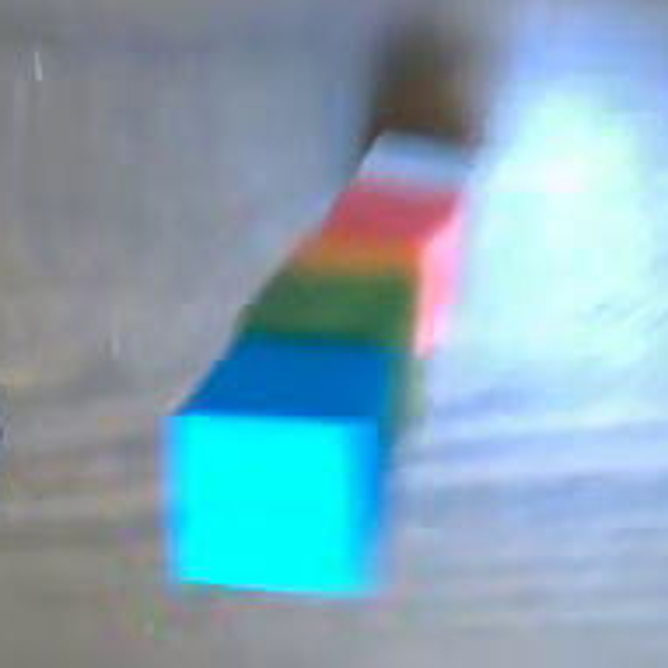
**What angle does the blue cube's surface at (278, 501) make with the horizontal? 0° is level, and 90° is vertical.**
8°

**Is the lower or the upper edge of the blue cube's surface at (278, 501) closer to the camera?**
Upper

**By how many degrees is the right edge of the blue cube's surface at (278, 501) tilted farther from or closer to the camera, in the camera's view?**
Closer by 20°

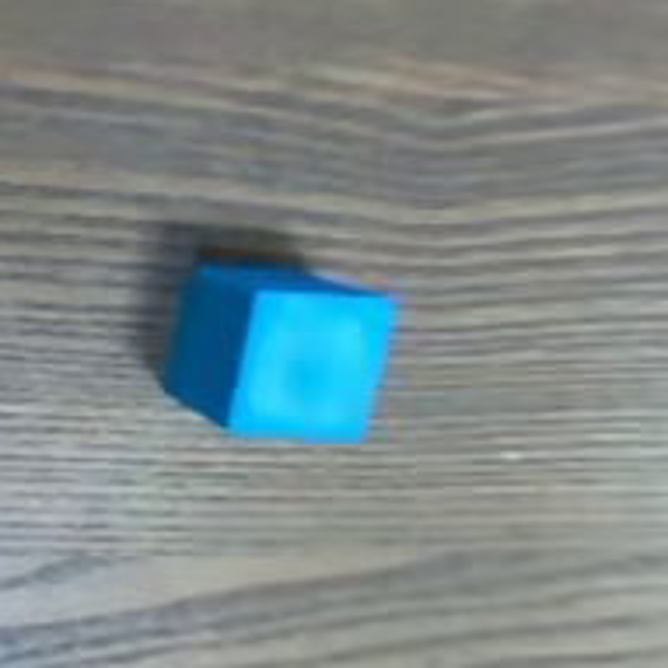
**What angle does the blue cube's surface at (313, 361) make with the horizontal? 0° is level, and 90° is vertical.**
2°

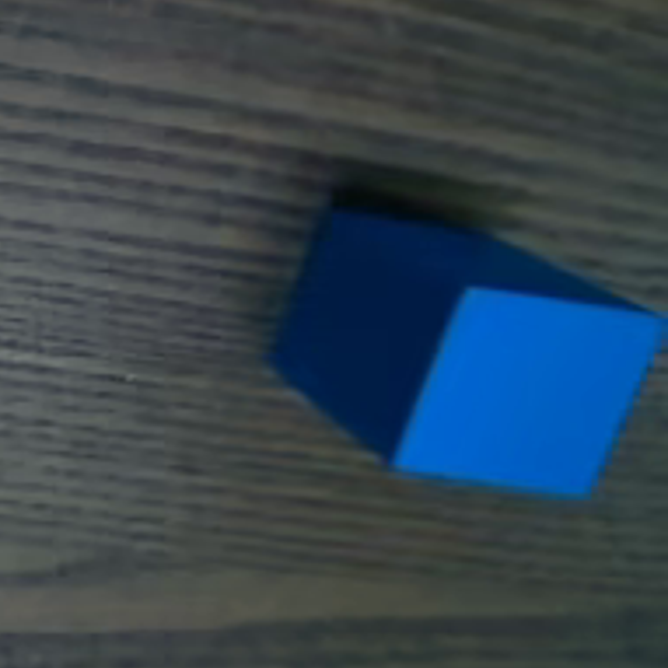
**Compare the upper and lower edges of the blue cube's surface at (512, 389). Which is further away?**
Lower

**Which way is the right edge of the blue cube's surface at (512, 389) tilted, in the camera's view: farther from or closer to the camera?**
Farther

